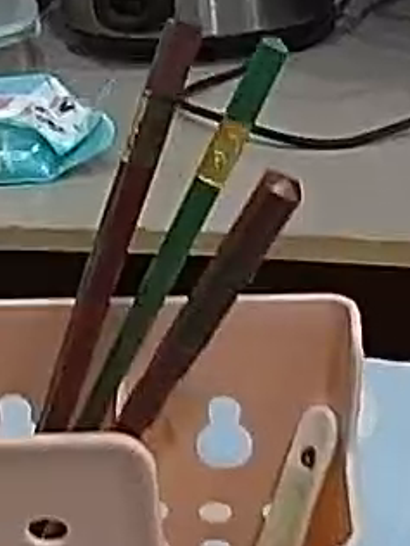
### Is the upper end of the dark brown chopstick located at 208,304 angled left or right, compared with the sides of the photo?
Right

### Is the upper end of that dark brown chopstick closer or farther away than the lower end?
Closer

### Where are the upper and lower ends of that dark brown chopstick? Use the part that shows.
289,176 and 126,433

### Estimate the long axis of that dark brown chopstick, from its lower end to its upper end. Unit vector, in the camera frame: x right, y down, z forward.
x=0.42, y=-0.68, z=-0.60

